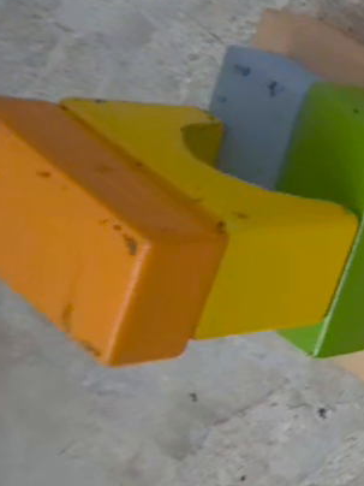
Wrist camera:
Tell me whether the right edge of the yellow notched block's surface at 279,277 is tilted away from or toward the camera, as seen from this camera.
Away
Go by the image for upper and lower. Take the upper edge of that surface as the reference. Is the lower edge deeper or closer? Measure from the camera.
Deeper
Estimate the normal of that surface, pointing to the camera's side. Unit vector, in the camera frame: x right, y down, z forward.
(0.51, 0.45, -0.73)
